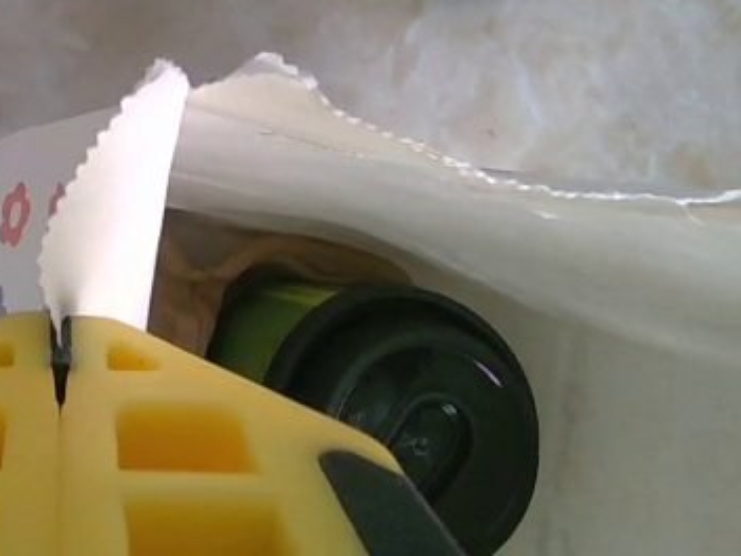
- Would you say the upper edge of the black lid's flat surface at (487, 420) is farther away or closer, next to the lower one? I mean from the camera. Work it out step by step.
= Normal (right, down, forward): [0.48, 0.18, -0.86]
Result: closer
